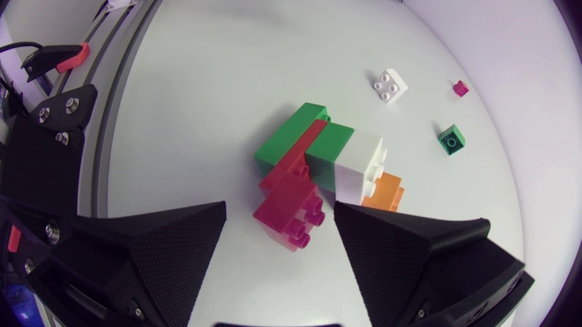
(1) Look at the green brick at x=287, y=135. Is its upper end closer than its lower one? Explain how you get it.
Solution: Ends: upper x=319, y=101; lower x=257, y=168
Axis, lower to upper (right, down, forward): [0.58, -0.70, 0.41]
Result: No
